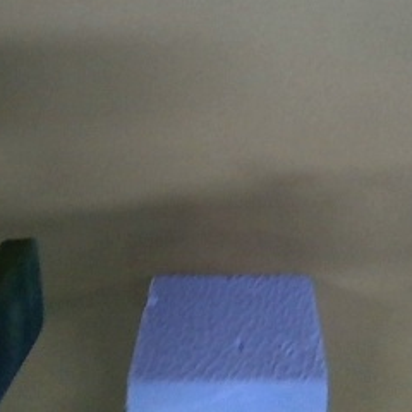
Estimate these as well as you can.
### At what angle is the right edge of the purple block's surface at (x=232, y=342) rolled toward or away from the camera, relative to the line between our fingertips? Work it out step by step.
Normal (right, down, forward): x=0.01, y=-0.89, z=-0.46
Line between the fingertips: x=0.99, y=0.00, z=-0.11
Result: 3 deg away from the camera.

